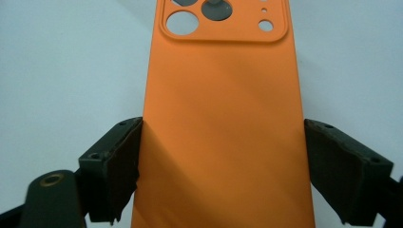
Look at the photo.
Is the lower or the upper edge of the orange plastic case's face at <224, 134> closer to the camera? lower
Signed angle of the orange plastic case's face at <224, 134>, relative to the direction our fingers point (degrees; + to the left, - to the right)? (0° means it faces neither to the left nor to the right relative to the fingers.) 3
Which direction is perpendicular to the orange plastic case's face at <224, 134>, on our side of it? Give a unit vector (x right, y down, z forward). [-0.03, -0.25, -0.97]
